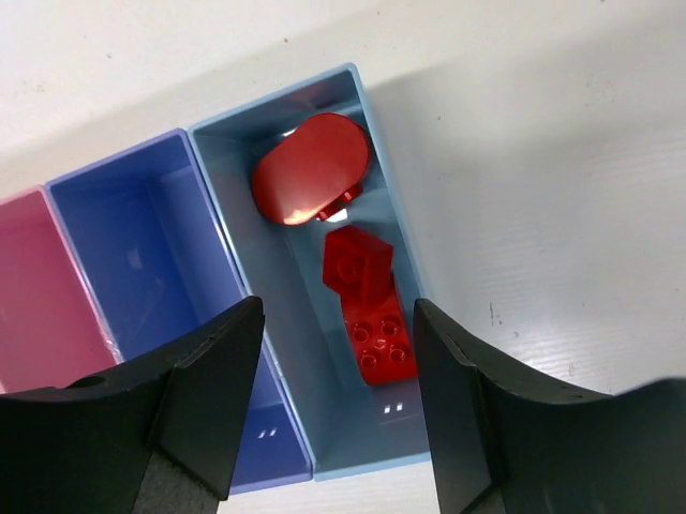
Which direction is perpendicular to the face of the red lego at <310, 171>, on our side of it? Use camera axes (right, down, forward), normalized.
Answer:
x=-0.18, y=0.22, z=-0.96
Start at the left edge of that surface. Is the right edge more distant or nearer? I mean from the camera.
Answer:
nearer
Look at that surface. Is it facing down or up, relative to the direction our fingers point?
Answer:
up
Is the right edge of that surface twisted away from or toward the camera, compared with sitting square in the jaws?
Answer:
toward the camera
